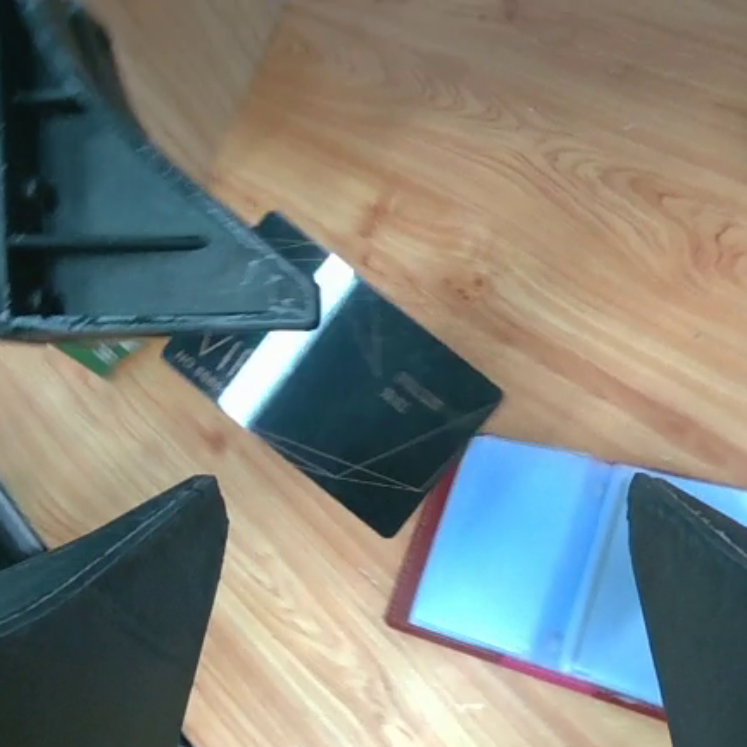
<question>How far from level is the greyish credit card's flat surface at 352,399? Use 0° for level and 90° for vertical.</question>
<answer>29°.</answer>
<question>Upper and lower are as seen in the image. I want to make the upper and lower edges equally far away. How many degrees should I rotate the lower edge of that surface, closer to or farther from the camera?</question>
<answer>Turn it farther from the camera by 3°.</answer>
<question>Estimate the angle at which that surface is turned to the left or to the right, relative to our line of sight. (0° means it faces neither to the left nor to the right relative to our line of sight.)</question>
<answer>Left by 7°.</answer>
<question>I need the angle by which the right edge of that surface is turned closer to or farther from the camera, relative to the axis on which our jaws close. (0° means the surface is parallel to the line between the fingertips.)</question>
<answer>Closer by 1°.</answer>
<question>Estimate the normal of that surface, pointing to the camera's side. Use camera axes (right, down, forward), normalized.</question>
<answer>x=-0.10, y=-0.08, z=-0.99</answer>
